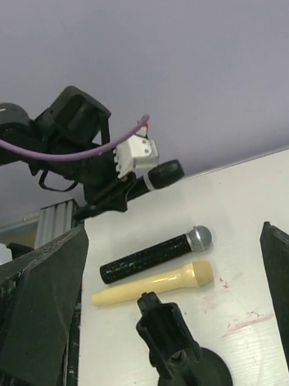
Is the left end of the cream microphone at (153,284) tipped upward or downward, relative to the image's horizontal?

Down

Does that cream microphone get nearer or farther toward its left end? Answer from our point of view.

Farther

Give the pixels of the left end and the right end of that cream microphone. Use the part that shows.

(91,300) and (211,269)

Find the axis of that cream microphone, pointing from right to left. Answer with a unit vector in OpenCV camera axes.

(-0.93, 0.27, 0.25)

